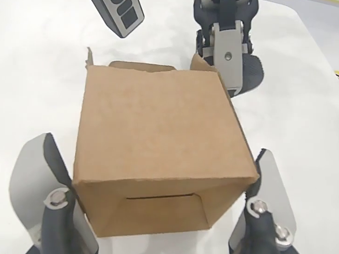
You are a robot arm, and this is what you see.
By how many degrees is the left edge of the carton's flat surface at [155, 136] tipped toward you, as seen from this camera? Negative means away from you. 2
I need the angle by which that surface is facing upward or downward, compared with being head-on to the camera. Up by 40°.
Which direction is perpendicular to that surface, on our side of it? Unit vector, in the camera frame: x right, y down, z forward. x=0.07, y=-0.67, z=-0.74
